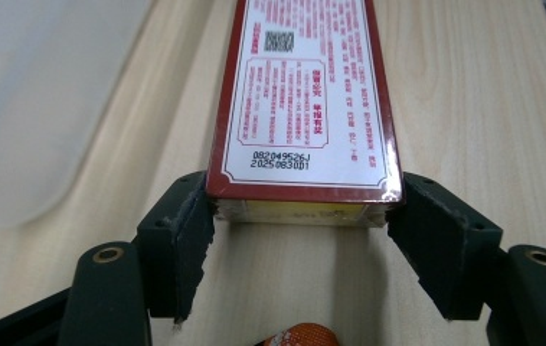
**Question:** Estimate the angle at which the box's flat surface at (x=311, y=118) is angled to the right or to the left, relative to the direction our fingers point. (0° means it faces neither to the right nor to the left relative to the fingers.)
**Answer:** left by 1°

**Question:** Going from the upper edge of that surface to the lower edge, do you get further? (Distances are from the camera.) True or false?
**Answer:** false

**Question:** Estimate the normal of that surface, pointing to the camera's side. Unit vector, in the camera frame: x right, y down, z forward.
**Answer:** (-0.02, -0.43, -0.90)

